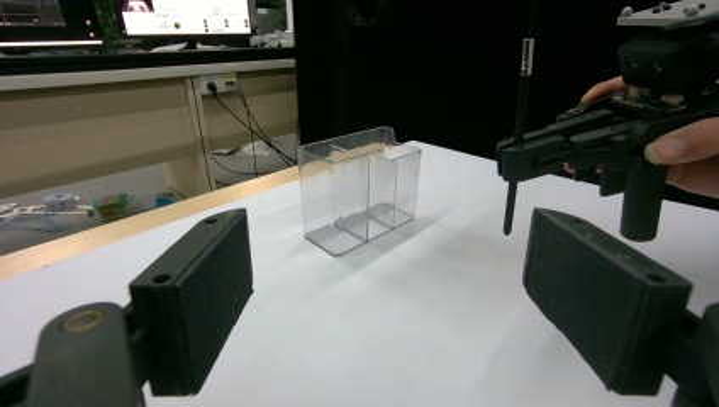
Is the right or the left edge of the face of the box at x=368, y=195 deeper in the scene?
The right edge
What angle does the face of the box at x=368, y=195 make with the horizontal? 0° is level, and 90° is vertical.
88°
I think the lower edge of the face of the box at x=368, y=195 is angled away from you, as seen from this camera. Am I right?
Yes
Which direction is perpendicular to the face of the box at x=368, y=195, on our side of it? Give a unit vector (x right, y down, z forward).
x=0.65, y=0.36, z=-0.67
